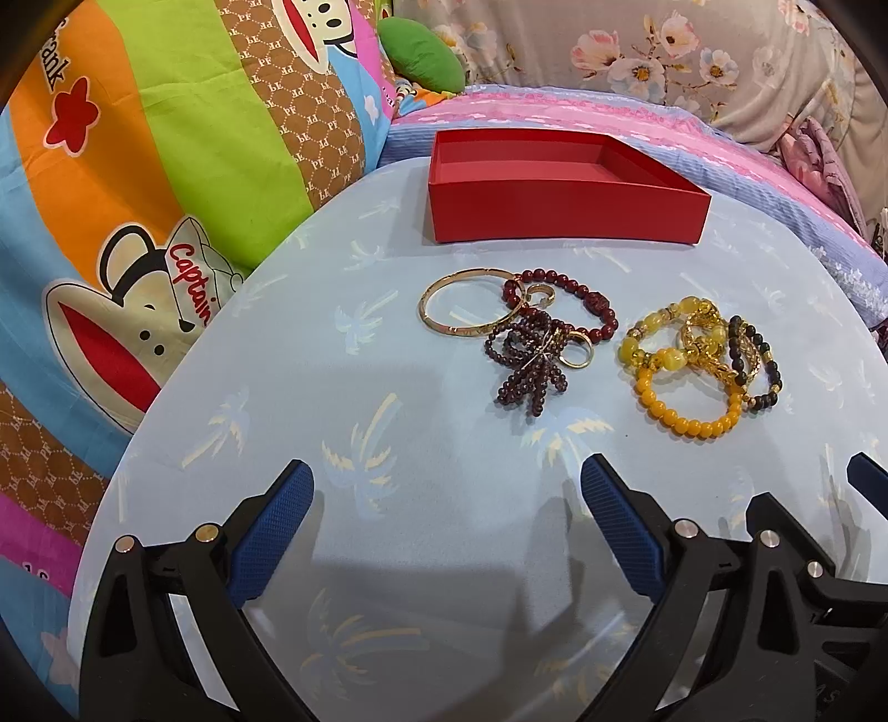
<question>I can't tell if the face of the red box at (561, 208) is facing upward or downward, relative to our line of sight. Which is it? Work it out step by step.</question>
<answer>Normal (right, down, forward): (0.01, 0.76, -0.65)
Result: Downward</answer>
